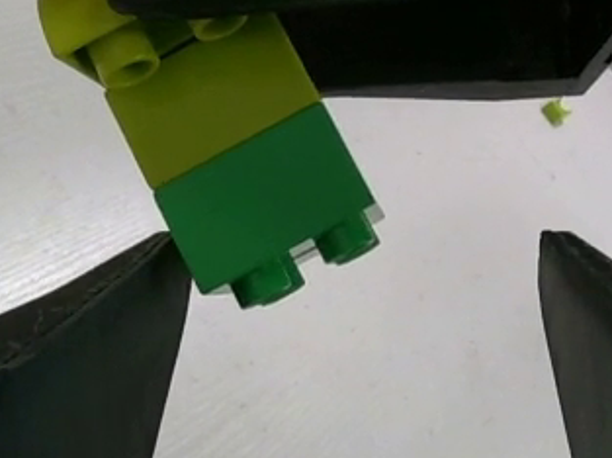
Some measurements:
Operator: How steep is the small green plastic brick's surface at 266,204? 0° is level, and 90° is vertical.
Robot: 45 degrees.
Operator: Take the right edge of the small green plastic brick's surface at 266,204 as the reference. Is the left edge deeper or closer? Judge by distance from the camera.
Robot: Deeper.
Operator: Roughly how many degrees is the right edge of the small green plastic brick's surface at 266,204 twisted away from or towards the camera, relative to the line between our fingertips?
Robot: 4 degrees towards the camera.
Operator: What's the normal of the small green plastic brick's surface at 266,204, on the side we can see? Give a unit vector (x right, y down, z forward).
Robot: (-0.18, -0.05, -0.98)
